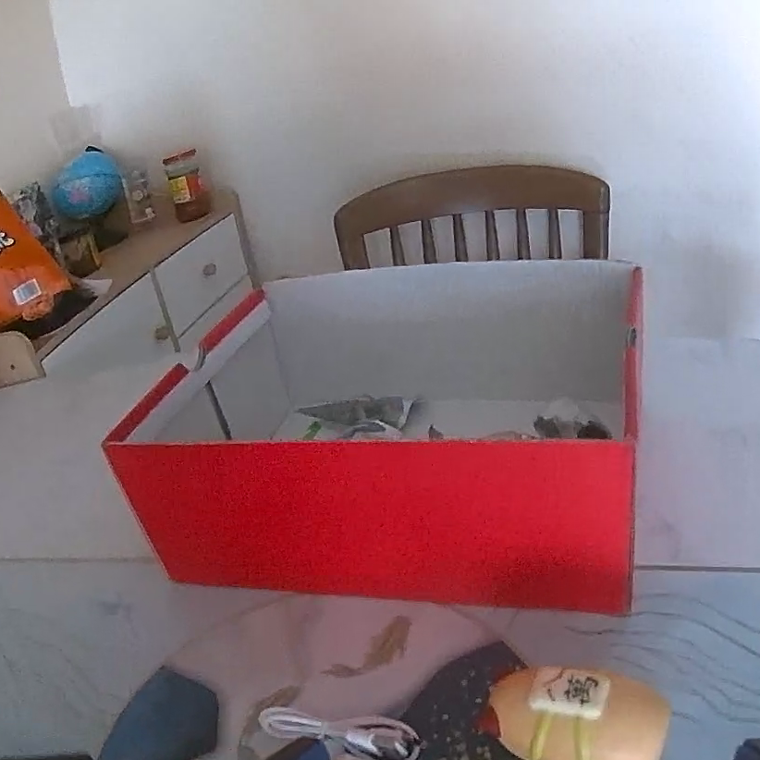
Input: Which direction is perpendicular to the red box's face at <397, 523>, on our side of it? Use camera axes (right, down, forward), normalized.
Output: x=-0.29, y=0.55, z=-0.78
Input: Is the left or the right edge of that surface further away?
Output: Left
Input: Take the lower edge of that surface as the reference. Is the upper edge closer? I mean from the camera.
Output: Yes
